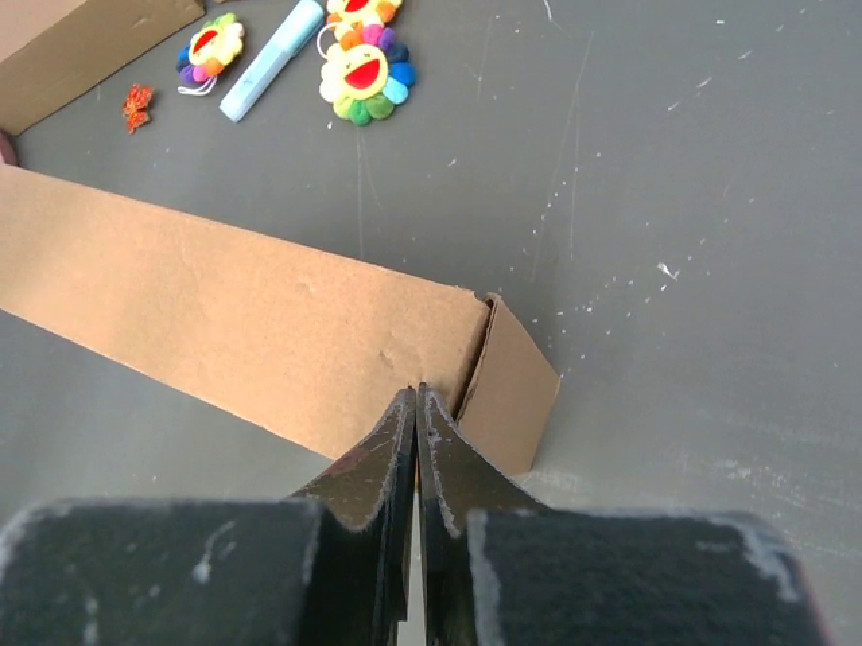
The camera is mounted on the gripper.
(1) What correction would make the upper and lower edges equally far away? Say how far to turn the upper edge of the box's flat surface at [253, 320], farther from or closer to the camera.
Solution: turn it 22 degrees closer to the camera
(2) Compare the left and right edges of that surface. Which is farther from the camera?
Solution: left
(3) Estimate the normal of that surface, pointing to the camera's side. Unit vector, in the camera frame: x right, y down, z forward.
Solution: (-0.27, -0.31, -0.91)
